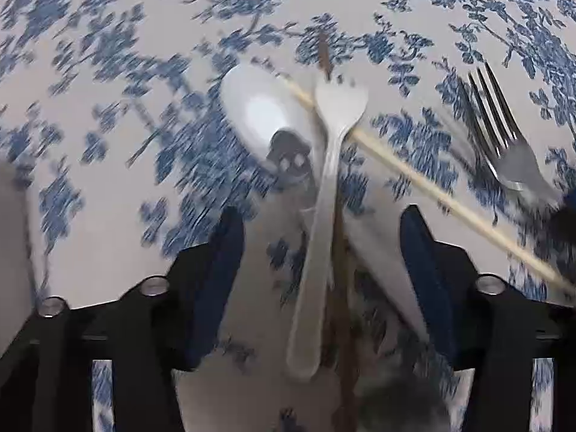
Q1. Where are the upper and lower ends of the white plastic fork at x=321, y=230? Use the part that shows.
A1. x=344, y=78 and x=297, y=380

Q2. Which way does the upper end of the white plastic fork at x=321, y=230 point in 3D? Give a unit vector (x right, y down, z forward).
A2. x=0.17, y=-0.98, z=0.11

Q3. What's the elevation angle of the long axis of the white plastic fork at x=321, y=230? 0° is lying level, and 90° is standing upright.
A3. 10°.

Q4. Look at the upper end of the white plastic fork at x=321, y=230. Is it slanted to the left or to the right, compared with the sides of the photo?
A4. Right.

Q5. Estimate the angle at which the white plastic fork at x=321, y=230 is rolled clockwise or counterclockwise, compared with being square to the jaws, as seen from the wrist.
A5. CW by 11°.

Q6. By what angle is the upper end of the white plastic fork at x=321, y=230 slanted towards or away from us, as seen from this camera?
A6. Away by 6°.

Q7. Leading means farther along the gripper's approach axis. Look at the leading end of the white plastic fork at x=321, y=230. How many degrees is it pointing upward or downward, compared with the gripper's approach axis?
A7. Up by 53°.

